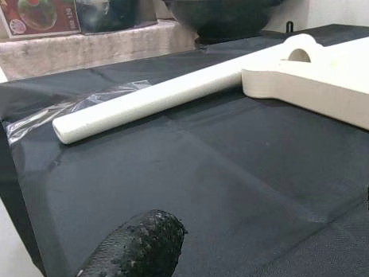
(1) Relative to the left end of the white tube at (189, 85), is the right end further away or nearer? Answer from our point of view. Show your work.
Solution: Ends: right (314, 38); left (57, 136)
Axis, left to right (right, down, forward): (0.85, -0.41, 0.32)
Result: further away
